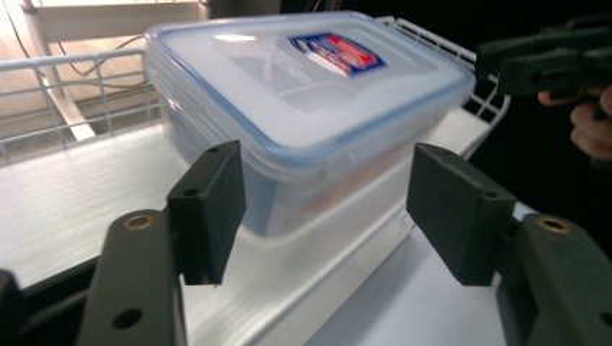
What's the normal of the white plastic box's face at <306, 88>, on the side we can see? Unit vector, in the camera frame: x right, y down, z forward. x=0.24, y=-0.69, z=-0.69
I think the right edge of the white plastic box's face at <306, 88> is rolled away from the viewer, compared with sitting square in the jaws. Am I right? Yes.
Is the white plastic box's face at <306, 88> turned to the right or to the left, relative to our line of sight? To the right.
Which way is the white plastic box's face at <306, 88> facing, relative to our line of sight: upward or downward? Upward.
